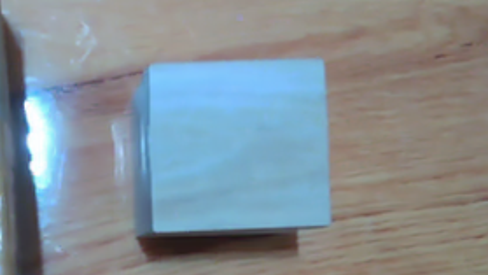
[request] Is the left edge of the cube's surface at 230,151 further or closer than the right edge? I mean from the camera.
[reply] closer
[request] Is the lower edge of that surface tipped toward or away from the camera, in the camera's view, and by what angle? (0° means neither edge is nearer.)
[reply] toward by 7 deg
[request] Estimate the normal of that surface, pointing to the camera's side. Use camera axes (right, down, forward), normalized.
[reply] x=0.26, y=-0.14, z=-0.95
